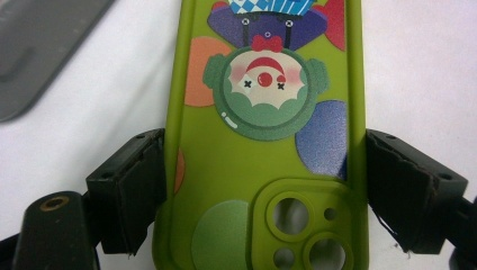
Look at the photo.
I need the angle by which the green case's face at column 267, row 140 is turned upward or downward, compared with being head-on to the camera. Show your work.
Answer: Normal (right, down, forward): x=-0.03, y=-0.20, z=-0.98
Result: up by 10 degrees
